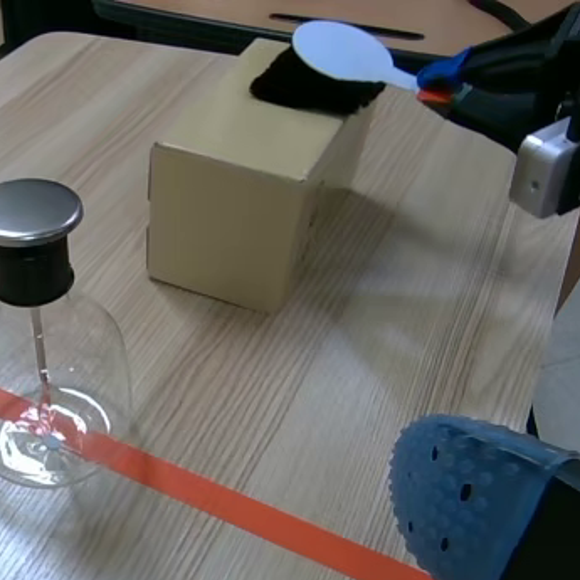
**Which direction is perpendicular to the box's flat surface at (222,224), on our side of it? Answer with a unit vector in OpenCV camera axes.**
(-0.28, 0.55, -0.79)

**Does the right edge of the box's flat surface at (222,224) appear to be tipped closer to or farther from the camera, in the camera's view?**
Closer.

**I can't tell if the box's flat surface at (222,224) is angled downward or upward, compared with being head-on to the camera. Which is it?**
Down.

